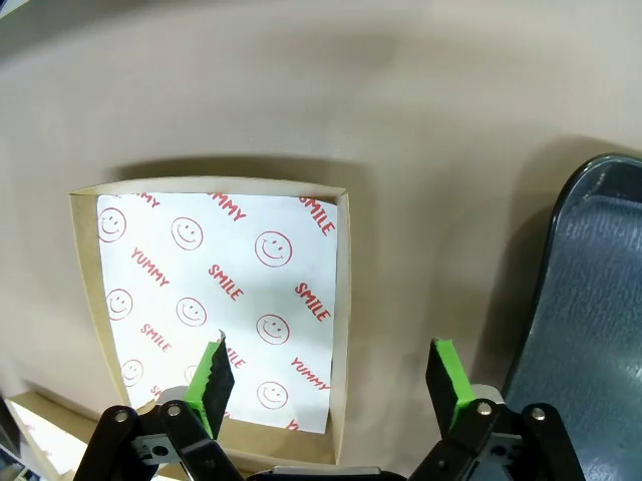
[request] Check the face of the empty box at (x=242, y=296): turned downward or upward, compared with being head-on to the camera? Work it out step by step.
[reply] Normal (right, down, forward): (-0.18, 0.30, -0.94)
Result: Down.
